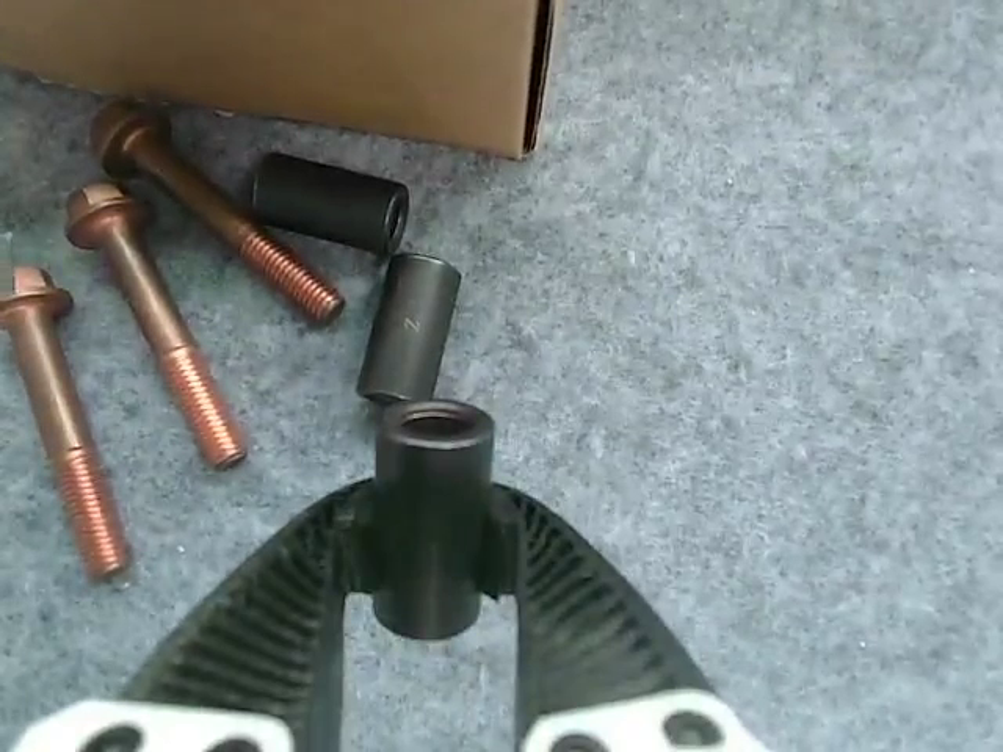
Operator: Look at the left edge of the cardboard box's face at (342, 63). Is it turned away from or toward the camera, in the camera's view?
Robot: Away.
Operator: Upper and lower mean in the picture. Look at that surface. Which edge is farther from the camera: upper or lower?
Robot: Lower.
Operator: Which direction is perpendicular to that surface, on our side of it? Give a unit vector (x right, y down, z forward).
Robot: [-0.12, 0.98, -0.14]
